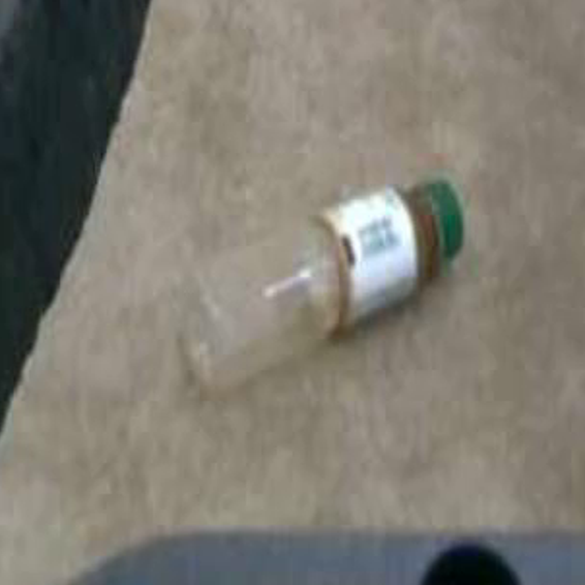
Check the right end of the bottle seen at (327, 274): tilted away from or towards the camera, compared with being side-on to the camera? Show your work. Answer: Ends: right (461, 206); left (183, 347)
Axis, left to right (right, down, forward): x=0.89, y=-0.31, z=0.33
Result: away
